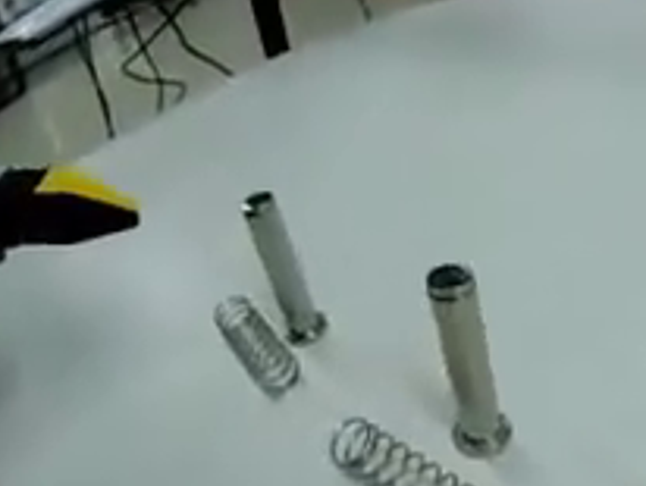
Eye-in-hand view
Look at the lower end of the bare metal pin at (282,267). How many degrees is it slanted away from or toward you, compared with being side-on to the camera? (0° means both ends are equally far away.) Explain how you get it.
Ends: lower (311,341); upper (253,193)
Axis, upper to lower (right, down, forward): x=0.28, y=0.81, z=0.52
Result: away from me by 32°
